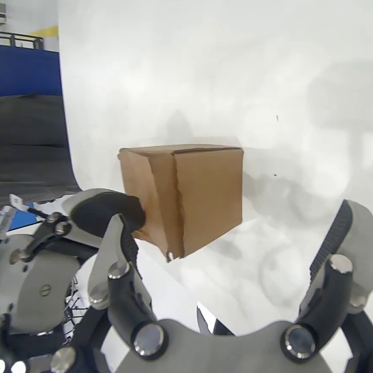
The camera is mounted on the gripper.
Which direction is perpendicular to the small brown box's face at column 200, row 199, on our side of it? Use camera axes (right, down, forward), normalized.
x=0.62, y=0.13, z=-0.77
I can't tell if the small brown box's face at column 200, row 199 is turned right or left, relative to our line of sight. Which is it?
Right.
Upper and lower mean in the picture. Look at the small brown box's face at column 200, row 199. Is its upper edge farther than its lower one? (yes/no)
No.
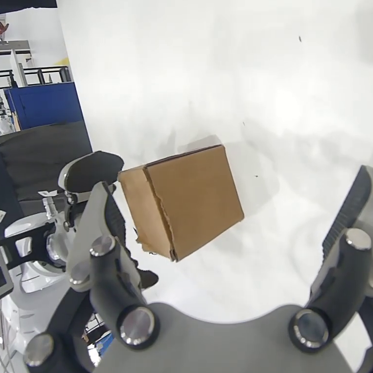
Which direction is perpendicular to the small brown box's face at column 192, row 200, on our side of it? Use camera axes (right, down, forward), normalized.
x=0.49, y=0.02, z=-0.87
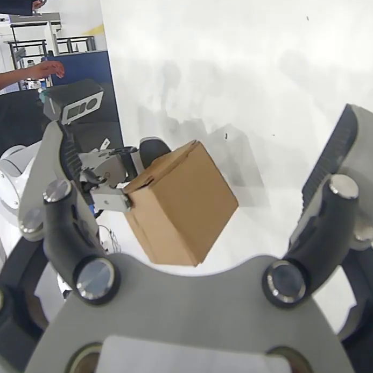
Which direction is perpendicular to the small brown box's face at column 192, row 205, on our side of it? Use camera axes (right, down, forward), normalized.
x=0.56, y=-0.01, z=-0.83
